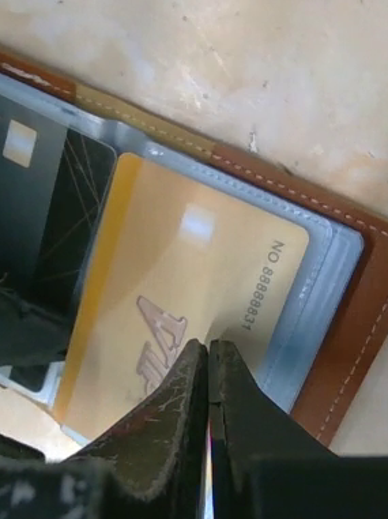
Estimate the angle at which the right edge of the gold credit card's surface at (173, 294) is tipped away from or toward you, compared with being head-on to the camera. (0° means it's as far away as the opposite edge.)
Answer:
29 degrees toward me
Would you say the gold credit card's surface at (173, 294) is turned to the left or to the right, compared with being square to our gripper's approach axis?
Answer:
to the left
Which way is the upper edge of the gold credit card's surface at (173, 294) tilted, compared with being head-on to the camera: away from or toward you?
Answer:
toward me
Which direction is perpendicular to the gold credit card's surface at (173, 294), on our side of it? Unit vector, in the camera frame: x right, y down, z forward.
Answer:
x=-0.44, y=0.18, z=-0.88
